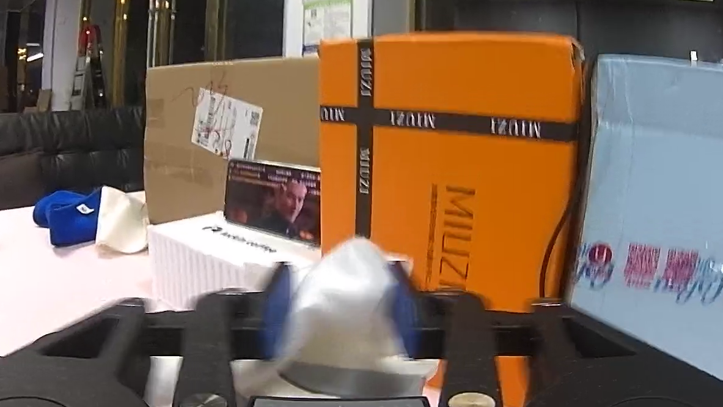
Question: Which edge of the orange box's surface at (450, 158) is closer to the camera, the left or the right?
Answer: right

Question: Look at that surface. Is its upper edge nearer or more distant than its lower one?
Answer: nearer

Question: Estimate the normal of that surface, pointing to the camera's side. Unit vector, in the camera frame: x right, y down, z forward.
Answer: (-0.51, 0.22, -0.83)

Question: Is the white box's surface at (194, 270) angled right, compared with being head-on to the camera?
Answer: no

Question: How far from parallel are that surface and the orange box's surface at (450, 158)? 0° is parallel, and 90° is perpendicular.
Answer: 5 degrees

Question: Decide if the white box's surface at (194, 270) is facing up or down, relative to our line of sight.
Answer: down

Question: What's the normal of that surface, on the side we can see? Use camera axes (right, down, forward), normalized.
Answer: (-0.56, 0.15, -0.81)

